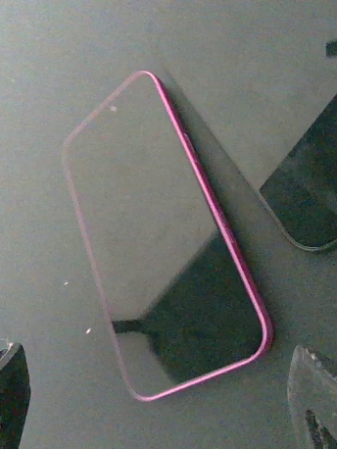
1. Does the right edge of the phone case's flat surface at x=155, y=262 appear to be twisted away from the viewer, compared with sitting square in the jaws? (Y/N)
N
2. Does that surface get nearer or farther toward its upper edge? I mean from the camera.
farther
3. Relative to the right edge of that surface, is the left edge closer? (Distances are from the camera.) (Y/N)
N
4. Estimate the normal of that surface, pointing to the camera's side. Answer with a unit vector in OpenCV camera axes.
[-0.58, -0.22, -0.78]
